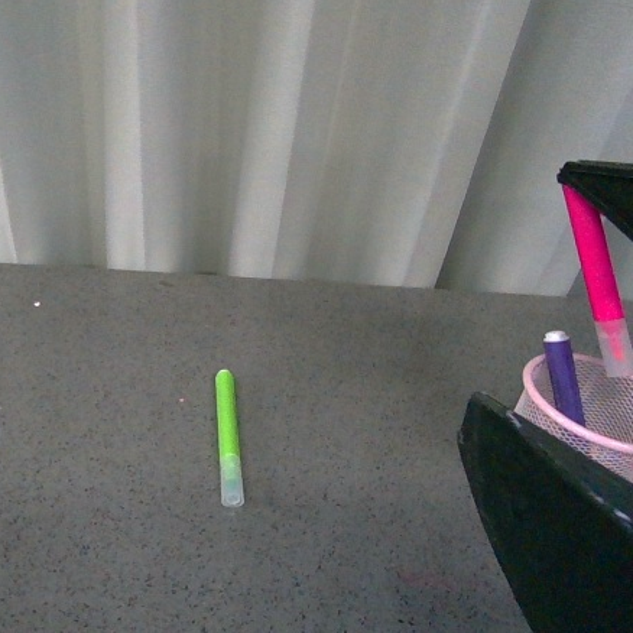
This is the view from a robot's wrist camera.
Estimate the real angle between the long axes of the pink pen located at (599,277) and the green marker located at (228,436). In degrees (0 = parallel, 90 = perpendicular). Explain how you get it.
Ends: lower (625,375); upper (574,182)
Axis, upper to lower (right, down, forward): x=0.31, y=0.91, z=0.27
Other ends: upper (224,370); lower (233,506)
Other axis, lower to upper: x=-0.17, y=-0.60, z=0.79
Result: 67°.
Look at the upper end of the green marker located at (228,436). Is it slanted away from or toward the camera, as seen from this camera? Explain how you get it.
Ends: upper (224,370); lower (233,506)
Axis, lower to upper (right, down, forward): x=-0.17, y=-0.60, z=0.79
Result: Away.
